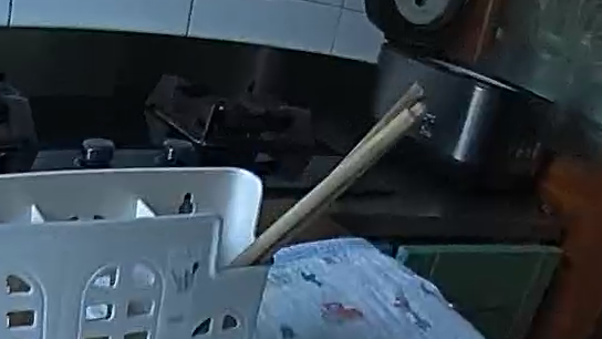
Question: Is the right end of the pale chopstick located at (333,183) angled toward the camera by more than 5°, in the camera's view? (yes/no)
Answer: Yes

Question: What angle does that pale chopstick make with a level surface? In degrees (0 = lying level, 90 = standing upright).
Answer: 59°

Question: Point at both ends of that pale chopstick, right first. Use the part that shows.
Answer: (428,96) and (237,272)

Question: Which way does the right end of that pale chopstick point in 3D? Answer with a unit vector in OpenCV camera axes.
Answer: [0.67, -0.65, -0.37]

